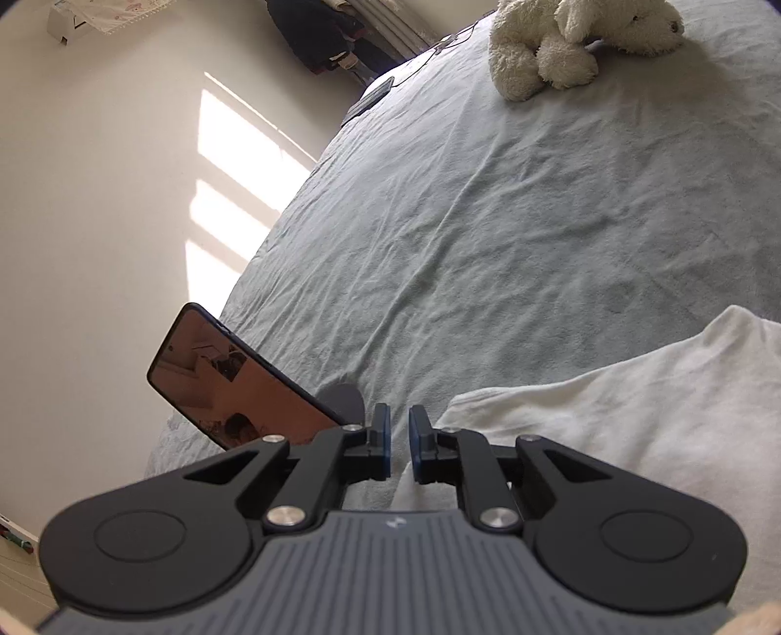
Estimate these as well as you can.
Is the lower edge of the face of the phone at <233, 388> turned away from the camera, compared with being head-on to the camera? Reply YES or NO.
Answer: YES
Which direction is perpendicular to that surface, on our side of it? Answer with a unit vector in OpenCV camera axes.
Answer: [0.05, 0.09, -1.00]
